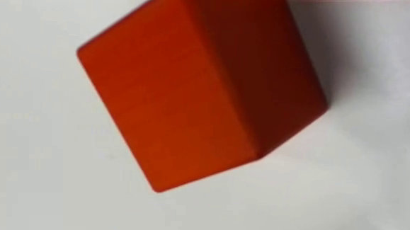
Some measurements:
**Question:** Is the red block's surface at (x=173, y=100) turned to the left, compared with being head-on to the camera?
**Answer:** yes

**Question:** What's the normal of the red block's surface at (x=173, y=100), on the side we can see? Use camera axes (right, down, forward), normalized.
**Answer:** x=-0.58, y=0.30, z=-0.76

